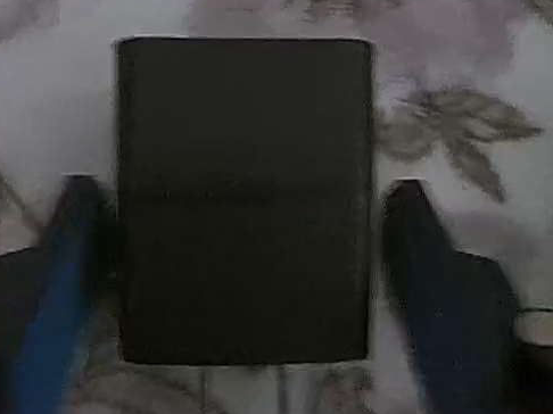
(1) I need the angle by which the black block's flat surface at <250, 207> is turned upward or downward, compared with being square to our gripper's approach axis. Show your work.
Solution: Normal (right, down, forward): (0.08, 0.01, -1.00)
Fingers: (-0.05, -0.51, 0.86)
Result: 30 degrees up
